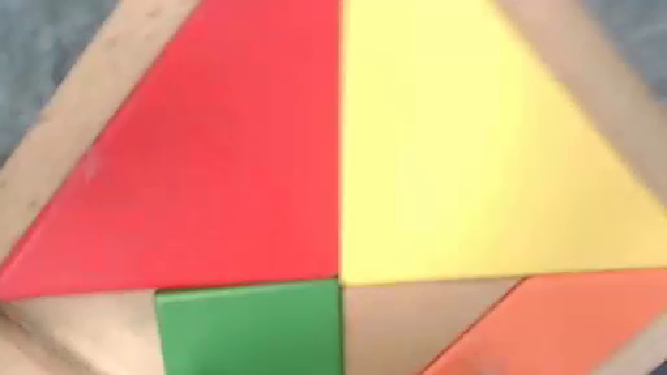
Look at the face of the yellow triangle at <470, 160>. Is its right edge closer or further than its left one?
Further

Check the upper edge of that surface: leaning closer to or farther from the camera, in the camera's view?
Closer

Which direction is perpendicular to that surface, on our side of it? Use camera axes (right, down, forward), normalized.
(0.13, 0.16, -0.98)

